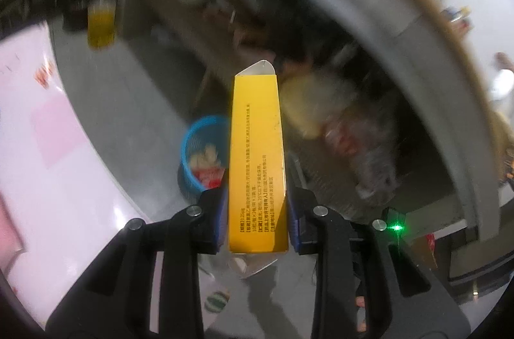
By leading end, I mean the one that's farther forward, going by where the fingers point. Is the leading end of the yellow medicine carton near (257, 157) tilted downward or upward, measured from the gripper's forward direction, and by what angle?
42 deg up
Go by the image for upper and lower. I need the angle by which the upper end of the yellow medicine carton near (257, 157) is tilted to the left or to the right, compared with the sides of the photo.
1 deg left
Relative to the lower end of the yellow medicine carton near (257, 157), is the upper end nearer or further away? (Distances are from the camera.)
Further away
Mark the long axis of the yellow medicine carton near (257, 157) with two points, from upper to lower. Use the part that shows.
(256, 60) and (259, 253)
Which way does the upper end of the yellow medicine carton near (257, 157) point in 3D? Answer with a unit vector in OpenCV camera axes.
x=-0.01, y=-0.94, z=0.35
